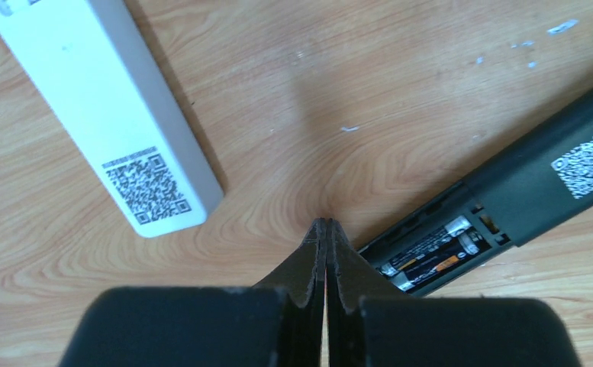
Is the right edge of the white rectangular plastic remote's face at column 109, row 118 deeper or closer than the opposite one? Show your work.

Normal (right, down, forward): [-0.14, 0.41, -0.90]
Result: Closer.

